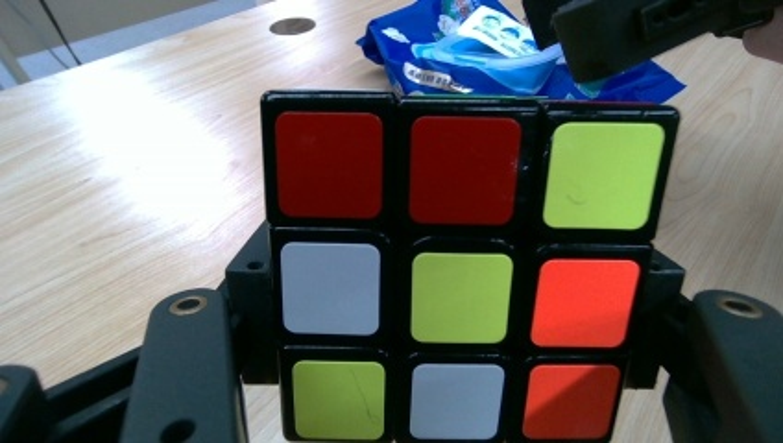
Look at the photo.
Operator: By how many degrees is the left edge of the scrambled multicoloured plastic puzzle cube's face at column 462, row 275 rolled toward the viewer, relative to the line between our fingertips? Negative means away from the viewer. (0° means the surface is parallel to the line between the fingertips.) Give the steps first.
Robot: Normal (right, down, forward): x=-0.03, y=0.27, z=-0.96
Line between the fingertips: x=1.00, y=0.00, z=0.00
Result: -2
